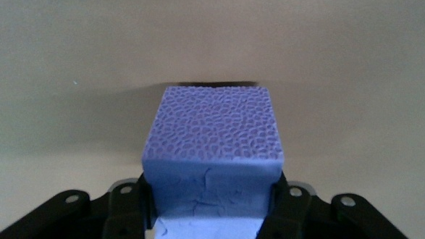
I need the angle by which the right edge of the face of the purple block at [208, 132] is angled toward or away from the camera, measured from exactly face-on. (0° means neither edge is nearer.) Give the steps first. Normal (right, down, forward): (0.00, -0.79, -0.62)
Result: 0°
